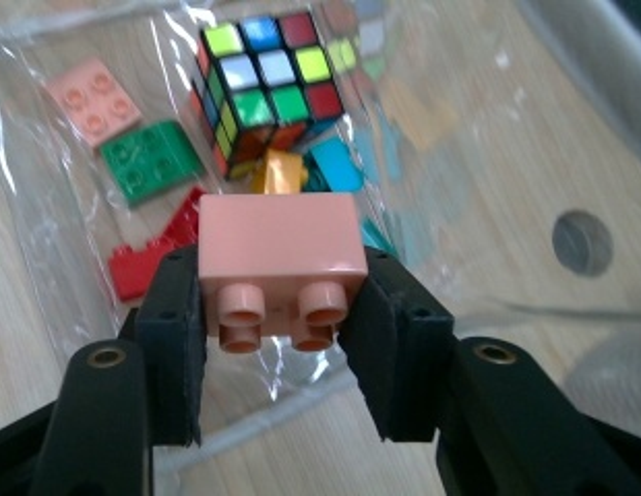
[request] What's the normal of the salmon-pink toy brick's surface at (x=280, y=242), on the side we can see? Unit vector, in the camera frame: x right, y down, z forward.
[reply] x=0.18, y=-0.51, z=-0.84
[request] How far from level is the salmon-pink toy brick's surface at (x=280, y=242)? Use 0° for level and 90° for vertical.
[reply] 22 degrees
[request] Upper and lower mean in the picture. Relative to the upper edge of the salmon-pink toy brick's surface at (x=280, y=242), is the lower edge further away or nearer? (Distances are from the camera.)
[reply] nearer
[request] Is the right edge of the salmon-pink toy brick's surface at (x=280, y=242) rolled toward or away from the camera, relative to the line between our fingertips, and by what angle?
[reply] away by 1 degree
